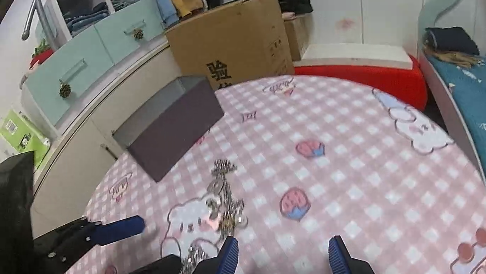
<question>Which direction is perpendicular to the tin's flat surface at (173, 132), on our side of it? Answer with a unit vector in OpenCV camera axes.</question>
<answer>x=0.70, y=0.21, z=-0.68</answer>
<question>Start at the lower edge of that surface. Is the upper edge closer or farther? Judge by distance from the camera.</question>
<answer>closer</answer>
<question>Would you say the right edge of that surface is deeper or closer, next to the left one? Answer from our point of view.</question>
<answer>deeper</answer>
